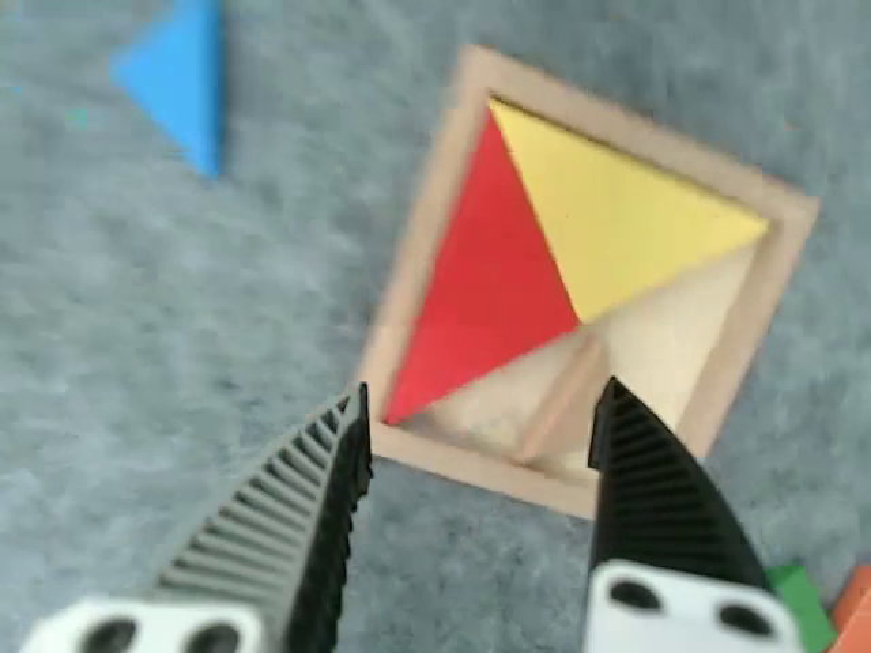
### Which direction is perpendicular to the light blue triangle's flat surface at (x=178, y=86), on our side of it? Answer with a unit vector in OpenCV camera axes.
(0.16, 0.22, -0.96)

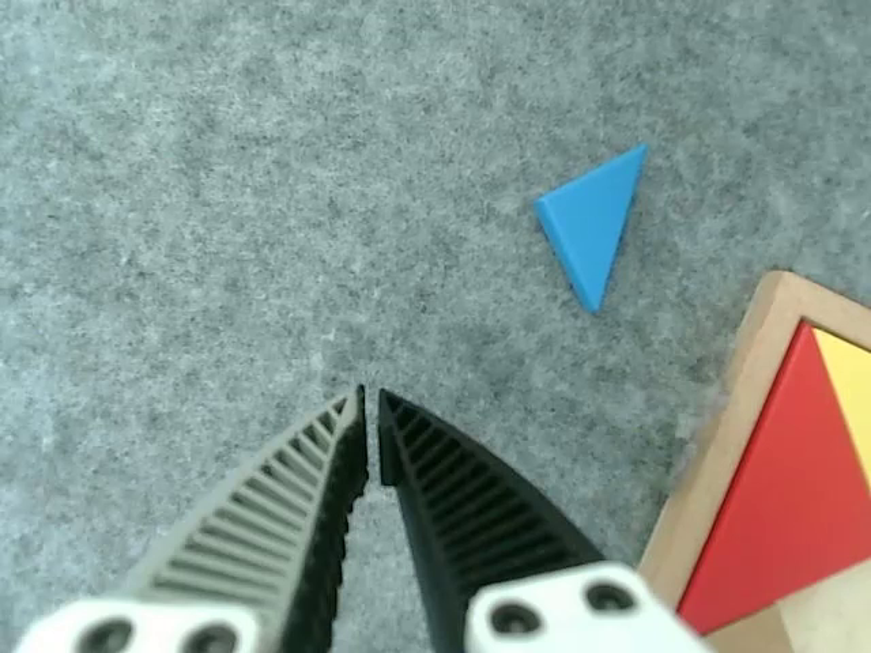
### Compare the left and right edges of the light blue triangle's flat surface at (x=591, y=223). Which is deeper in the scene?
The right edge.

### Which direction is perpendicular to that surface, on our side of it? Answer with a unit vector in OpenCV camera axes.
(0.12, -0.03, -0.99)

